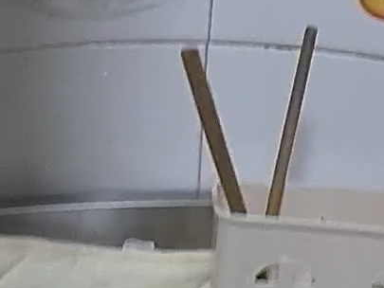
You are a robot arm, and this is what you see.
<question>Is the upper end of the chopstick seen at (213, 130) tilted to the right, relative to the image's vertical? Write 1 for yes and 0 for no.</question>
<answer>0</answer>
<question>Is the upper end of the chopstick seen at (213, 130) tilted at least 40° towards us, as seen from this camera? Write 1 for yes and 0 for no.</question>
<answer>0</answer>
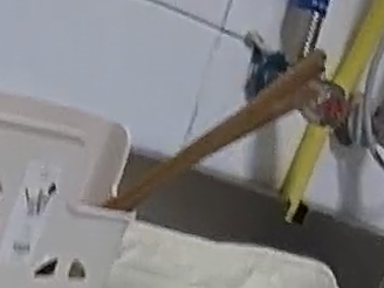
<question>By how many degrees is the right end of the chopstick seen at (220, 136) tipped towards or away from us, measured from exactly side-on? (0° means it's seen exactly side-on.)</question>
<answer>14° towards.</answer>
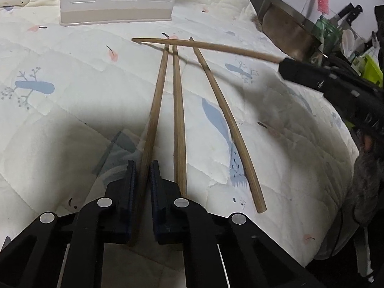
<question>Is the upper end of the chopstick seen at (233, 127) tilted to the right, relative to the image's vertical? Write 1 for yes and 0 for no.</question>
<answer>0</answer>
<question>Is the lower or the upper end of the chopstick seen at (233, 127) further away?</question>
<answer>Upper.</answer>
